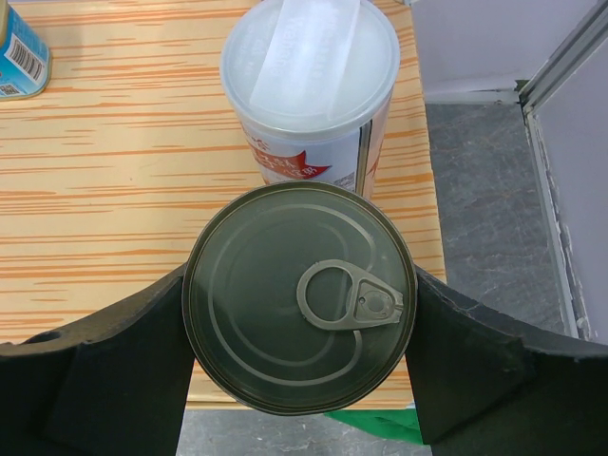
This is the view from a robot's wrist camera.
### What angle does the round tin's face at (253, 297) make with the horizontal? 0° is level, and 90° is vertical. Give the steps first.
Normal (right, down, forward): [-0.04, -0.29, -0.96]
Up: [-0.07, -0.29, -0.96]
Result: 1 degree.

